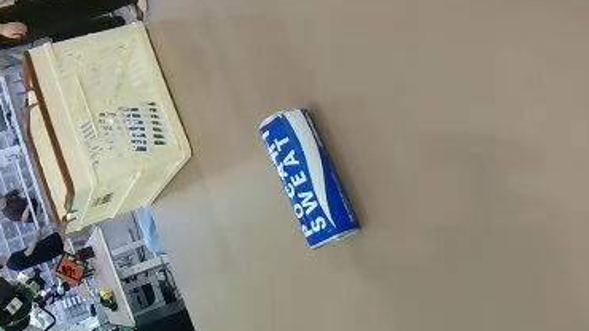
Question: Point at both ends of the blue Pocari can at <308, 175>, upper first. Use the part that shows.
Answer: <278, 112> and <336, 239>

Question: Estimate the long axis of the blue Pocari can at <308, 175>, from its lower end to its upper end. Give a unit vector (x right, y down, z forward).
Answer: [-0.40, -0.89, 0.21]

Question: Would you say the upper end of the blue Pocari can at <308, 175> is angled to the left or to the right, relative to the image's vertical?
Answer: Left

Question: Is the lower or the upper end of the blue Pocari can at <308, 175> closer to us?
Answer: Lower

